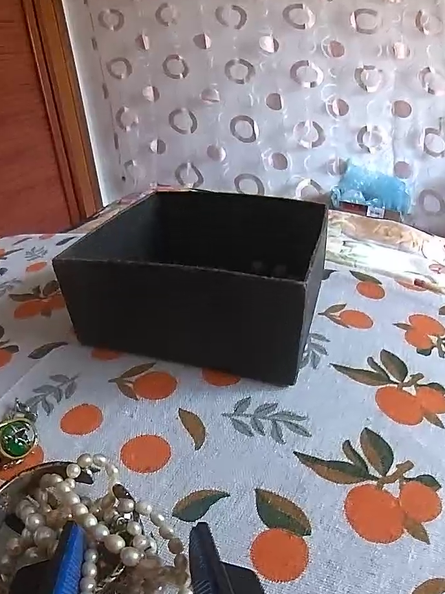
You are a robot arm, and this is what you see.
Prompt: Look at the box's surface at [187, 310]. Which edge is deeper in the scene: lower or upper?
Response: Lower

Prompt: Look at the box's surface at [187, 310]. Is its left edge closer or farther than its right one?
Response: Farther

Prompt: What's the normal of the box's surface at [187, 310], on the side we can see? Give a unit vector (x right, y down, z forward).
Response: [-0.31, 0.49, -0.82]

